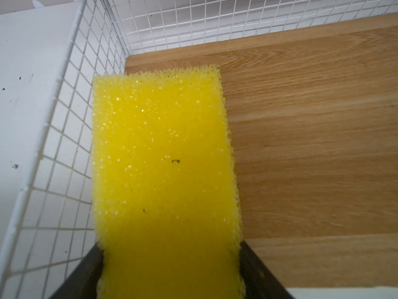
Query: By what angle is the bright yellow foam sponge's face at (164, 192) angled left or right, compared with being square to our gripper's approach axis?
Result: 1 deg right
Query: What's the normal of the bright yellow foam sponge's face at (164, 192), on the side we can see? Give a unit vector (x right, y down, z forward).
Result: (0.18, -0.16, -0.97)
